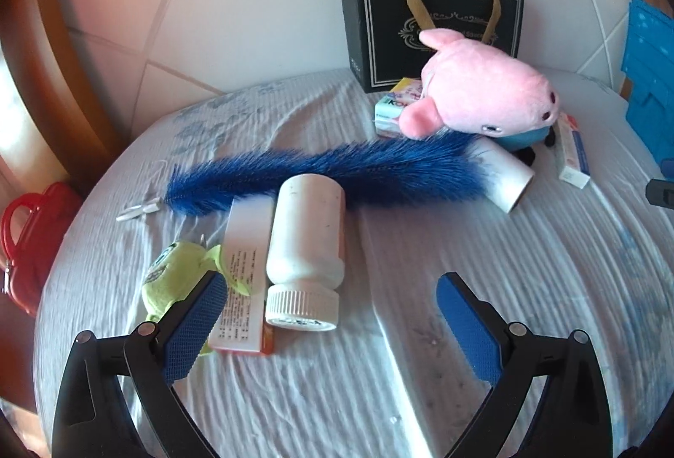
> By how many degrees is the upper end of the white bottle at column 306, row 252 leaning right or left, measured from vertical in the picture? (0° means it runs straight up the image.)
5 deg right
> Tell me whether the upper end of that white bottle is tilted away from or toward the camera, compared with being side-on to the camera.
Away from the camera
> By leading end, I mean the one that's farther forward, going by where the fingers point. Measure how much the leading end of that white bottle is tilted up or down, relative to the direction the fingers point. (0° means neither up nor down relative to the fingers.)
41 deg up
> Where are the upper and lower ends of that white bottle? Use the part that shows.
column 314, row 174 and column 299, row 329
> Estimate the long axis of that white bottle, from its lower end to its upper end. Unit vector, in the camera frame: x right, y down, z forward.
[0.03, -0.89, 0.45]
